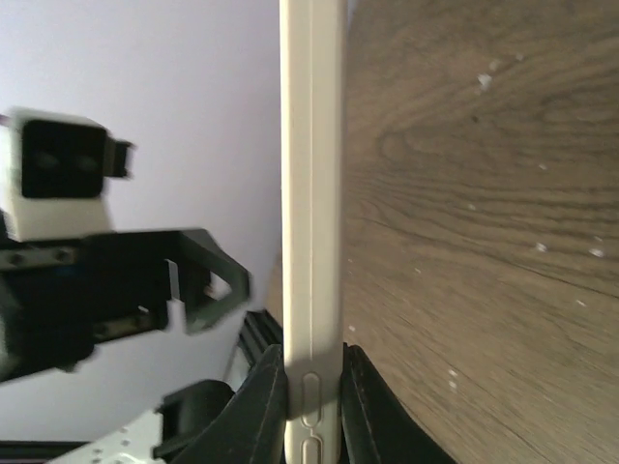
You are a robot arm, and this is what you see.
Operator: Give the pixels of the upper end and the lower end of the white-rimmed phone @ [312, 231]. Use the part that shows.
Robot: [312, 0] and [312, 463]
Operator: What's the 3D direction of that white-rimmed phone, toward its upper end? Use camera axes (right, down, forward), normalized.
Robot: (0.00, -0.98, -0.20)
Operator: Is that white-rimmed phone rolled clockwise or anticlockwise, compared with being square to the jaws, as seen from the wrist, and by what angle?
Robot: 0°
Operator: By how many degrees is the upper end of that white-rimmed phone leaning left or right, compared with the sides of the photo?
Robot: 0°
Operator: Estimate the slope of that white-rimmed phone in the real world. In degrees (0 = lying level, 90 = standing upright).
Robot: 19°
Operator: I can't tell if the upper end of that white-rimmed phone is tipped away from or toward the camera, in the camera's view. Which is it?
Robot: Toward the camera
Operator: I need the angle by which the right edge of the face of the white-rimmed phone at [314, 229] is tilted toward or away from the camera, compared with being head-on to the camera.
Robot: 5° away from the camera
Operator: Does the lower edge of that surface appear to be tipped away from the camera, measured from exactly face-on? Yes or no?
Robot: Yes
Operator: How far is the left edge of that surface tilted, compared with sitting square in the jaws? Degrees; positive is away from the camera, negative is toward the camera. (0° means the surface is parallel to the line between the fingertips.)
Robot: -5
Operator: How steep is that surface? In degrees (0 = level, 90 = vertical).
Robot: 73°
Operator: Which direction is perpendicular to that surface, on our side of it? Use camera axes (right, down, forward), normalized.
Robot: (0.08, 0.20, -0.98)
